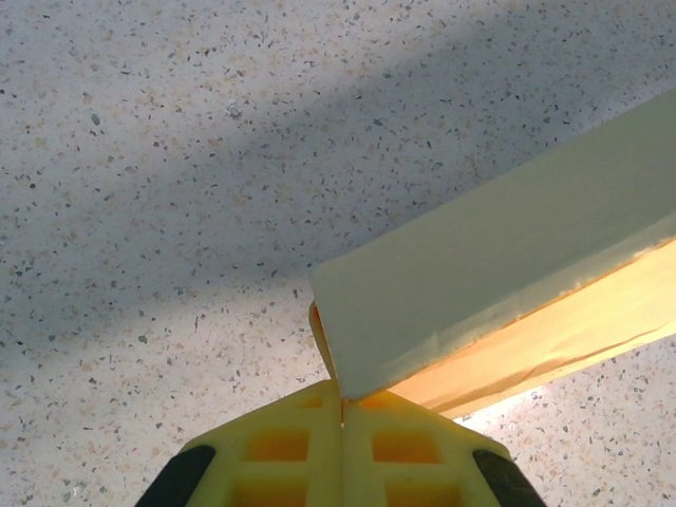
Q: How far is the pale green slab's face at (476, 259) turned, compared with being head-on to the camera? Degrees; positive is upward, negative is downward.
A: 42
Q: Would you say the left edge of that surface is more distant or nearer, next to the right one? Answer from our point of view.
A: More distant
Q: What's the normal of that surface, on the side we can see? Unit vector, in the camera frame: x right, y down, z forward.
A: (-0.34, -0.67, -0.66)
